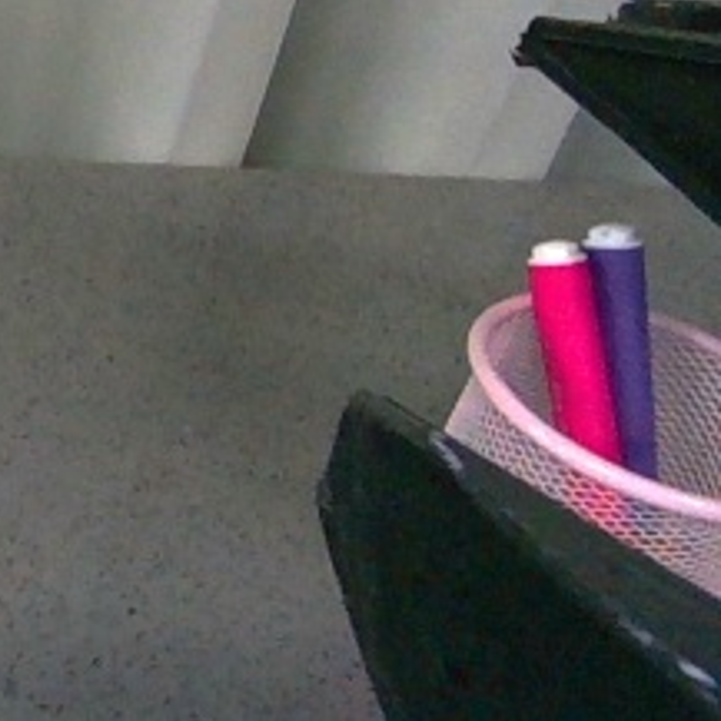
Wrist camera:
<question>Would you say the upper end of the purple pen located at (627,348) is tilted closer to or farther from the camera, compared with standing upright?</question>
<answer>Farther.</answer>
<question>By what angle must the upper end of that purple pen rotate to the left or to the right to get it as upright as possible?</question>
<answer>Turn it right by 27°.</answer>
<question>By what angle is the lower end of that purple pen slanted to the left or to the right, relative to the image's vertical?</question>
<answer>Right by 7°.</answer>
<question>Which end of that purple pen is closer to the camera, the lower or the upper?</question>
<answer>Upper.</answer>
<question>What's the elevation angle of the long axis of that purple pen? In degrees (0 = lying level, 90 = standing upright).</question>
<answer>61°.</answer>
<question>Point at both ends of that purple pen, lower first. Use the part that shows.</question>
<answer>(642,476) and (613,224)</answer>
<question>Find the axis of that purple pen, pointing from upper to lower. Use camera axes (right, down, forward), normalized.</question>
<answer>x=0.09, y=0.95, z=0.29</answer>
